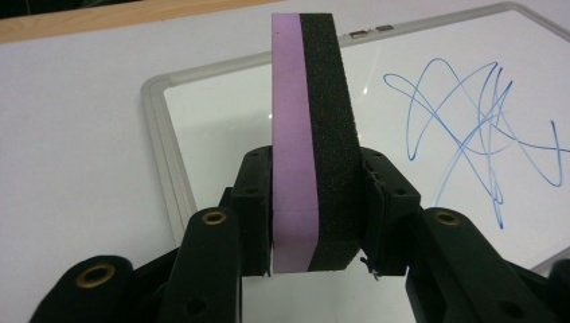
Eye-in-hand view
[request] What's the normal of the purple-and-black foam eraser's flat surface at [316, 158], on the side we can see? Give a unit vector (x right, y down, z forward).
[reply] (0.05, -0.41, -0.91)
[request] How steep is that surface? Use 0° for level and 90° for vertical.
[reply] 12°
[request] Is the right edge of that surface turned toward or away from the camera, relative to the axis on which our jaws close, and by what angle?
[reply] away from the camera by 3°
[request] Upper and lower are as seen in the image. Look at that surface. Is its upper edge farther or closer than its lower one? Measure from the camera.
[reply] farther
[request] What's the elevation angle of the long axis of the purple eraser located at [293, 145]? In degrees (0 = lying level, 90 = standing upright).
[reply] 11°
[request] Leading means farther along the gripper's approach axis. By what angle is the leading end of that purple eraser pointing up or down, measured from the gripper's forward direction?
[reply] up by 48°
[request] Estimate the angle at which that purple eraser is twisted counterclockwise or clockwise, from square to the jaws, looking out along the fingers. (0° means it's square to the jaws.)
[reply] counterclockwise by 1°
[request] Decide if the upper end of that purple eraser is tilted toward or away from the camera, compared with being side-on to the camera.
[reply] away from the camera
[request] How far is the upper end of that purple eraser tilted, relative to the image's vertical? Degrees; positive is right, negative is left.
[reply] -2
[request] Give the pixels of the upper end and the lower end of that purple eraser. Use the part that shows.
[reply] [288, 13] and [297, 272]
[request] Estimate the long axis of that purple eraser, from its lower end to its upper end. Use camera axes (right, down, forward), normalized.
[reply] (-0.02, -0.91, 0.42)
